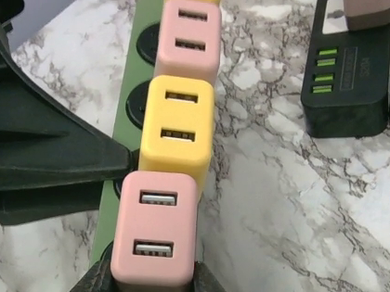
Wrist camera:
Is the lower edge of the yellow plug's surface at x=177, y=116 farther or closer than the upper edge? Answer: Closer
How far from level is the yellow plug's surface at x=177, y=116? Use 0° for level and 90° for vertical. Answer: 28 degrees
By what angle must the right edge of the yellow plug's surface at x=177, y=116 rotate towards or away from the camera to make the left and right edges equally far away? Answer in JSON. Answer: {"turn": "towards", "degrees": 5}
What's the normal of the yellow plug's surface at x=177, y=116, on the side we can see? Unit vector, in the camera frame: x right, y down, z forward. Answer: [0.11, -0.54, -0.84]
